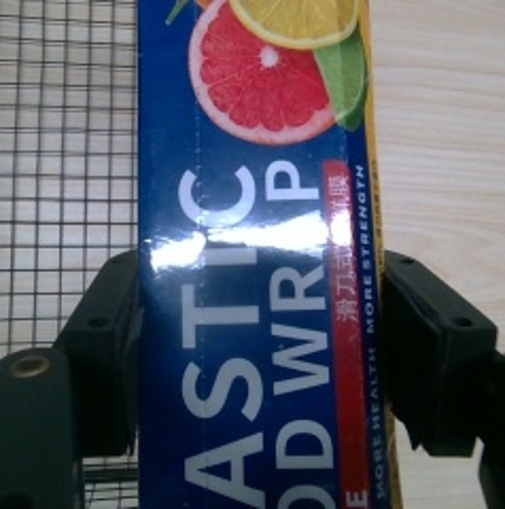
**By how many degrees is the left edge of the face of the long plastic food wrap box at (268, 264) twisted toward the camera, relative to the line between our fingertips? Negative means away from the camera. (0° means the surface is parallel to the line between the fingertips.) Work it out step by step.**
Normal (right, down, forward): (0.09, -0.17, -0.98)
Line between the fingertips: (1.00, 0.01, 0.09)
Result: 0

